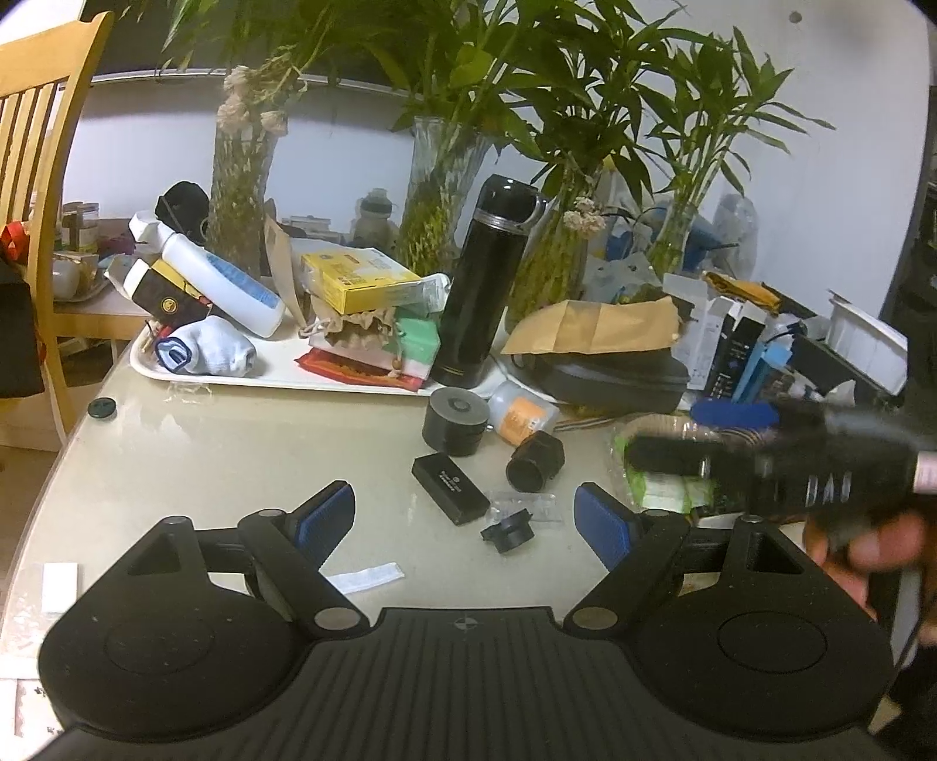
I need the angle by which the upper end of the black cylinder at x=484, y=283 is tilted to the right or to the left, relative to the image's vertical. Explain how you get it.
Ends: upper x=516, y=181; lower x=451, y=386
Result: 17° to the right
